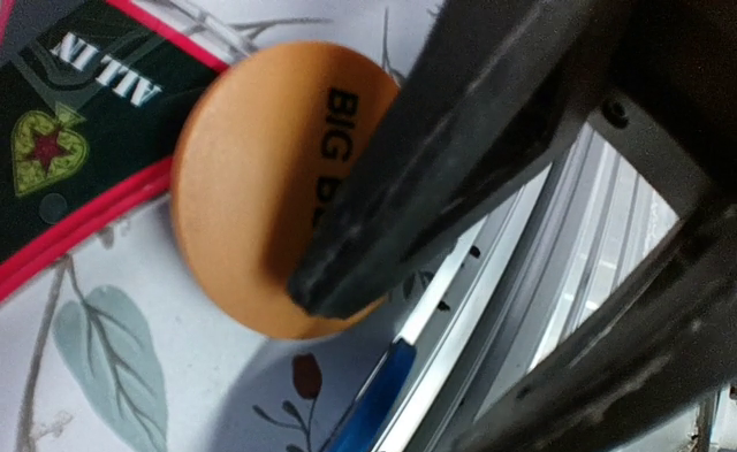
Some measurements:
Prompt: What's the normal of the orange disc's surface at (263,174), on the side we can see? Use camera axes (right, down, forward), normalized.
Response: [0.63, 0.12, -0.76]

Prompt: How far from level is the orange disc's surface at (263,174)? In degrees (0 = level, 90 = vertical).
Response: 14 degrees.

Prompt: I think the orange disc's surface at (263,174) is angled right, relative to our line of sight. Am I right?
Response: Yes.

